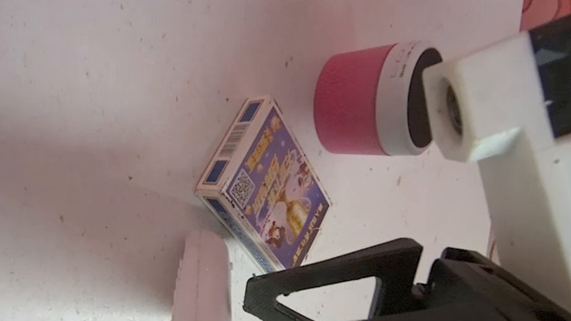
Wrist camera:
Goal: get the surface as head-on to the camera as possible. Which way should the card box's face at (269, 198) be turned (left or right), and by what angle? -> Turn it 52 deg left
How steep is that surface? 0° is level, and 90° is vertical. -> 0 deg
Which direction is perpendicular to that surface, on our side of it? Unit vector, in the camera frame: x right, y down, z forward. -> x=0.80, y=0.05, z=-0.59
